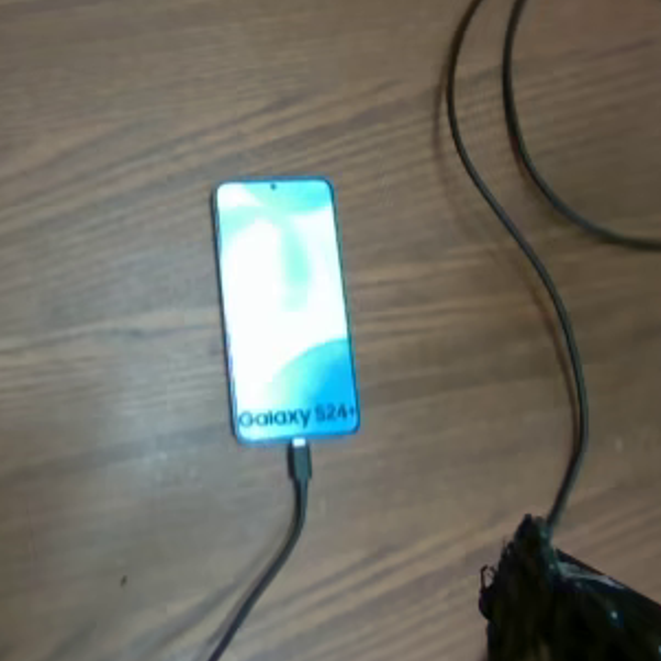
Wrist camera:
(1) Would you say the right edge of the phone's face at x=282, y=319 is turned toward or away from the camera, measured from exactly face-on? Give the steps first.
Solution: Normal (right, down, forward): [0.30, -0.14, -0.94]
Result: Away from the camera
